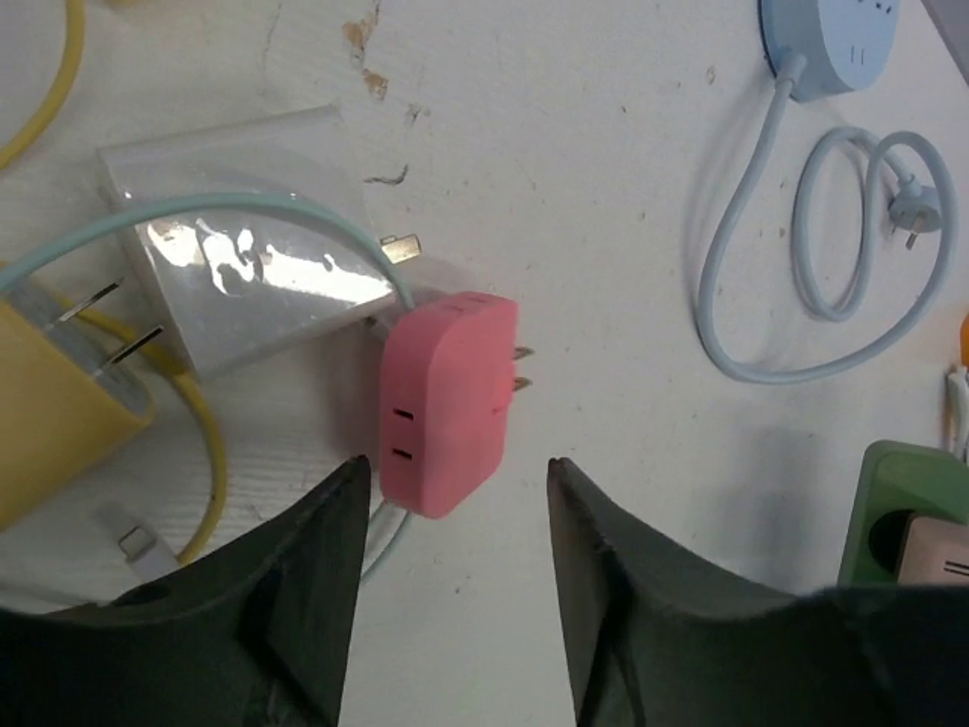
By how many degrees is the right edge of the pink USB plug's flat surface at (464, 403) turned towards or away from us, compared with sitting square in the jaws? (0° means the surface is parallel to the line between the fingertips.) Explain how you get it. Normal (right, down, forward): [0.82, 0.23, -0.52]
Line between the fingertips: [1.00, 0.00, 0.00]
Result: away by 56°
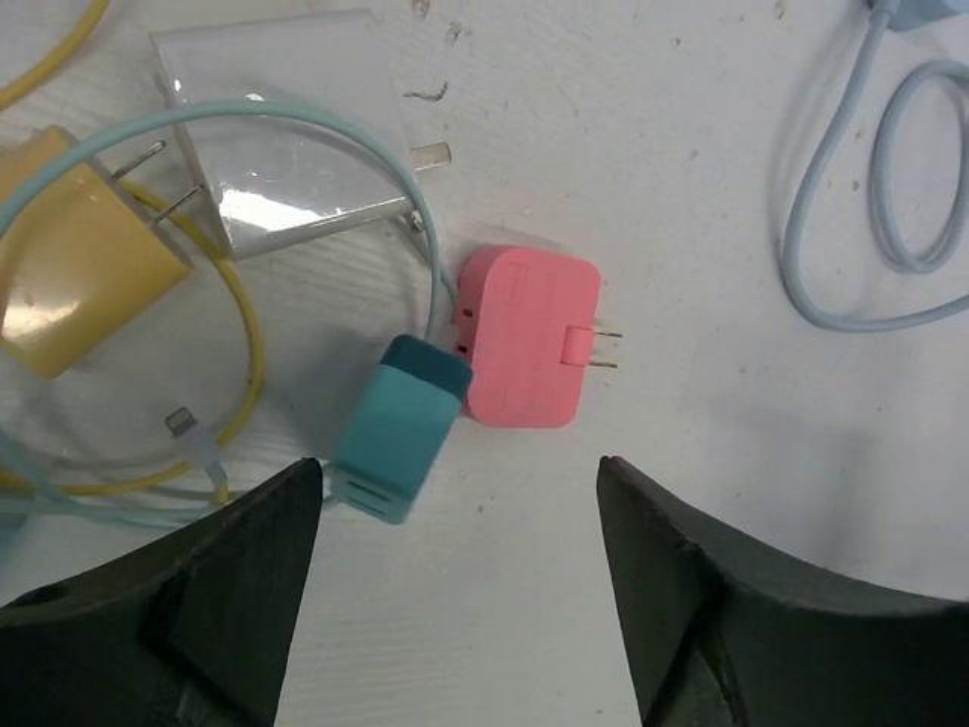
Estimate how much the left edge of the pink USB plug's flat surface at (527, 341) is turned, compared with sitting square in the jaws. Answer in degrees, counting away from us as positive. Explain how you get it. Normal (right, down, forward): [0.54, 0.20, -0.82]
Line between the fingertips: [1.00, 0.00, 0.00]
Result: -33
